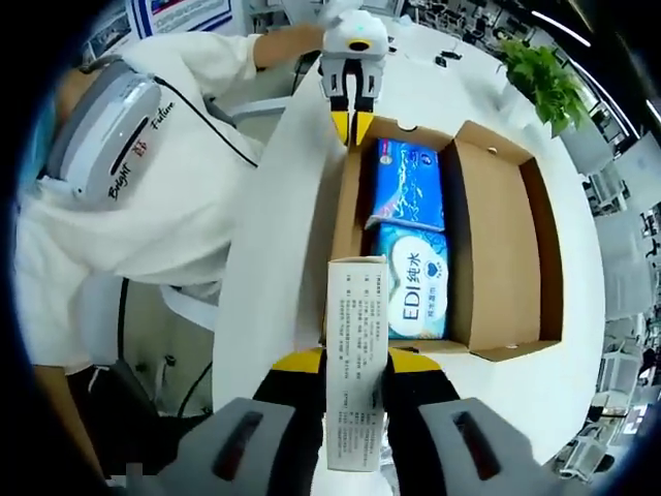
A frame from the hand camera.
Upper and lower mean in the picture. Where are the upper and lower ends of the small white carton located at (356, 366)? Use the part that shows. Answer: (358, 256) and (352, 472)
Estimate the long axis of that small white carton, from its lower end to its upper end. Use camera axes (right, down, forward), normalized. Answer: [0.04, -0.96, 0.26]
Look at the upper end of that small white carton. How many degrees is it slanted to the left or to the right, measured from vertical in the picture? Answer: 2° to the right.
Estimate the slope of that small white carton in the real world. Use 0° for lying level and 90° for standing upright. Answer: 2°.
